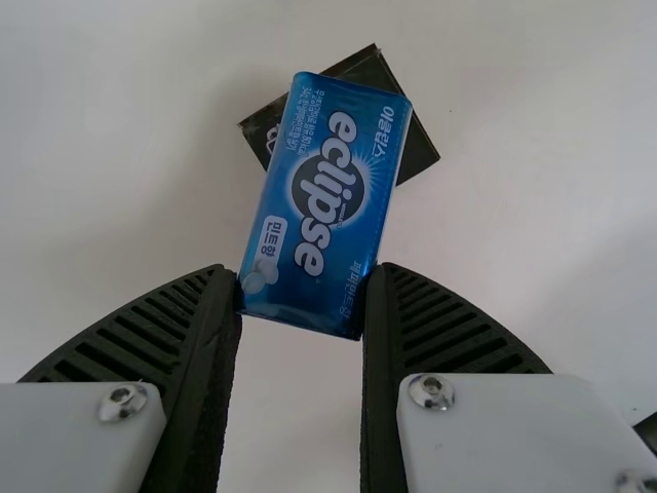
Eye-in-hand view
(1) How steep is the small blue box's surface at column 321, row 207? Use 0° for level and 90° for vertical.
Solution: 9°.
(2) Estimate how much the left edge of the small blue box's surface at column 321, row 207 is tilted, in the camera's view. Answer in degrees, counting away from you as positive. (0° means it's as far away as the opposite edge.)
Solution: -1
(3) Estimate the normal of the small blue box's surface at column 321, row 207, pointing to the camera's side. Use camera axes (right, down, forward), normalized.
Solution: [0.04, -0.04, -1.00]
